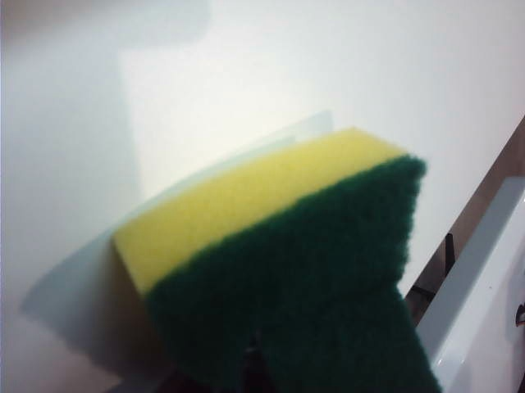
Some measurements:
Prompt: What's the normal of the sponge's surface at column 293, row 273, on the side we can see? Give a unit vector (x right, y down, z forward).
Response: x=0.40, y=0.23, z=-0.89

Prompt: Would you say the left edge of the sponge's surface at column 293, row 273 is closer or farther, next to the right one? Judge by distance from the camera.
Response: Closer.

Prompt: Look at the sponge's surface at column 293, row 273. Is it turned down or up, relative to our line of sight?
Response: Down.

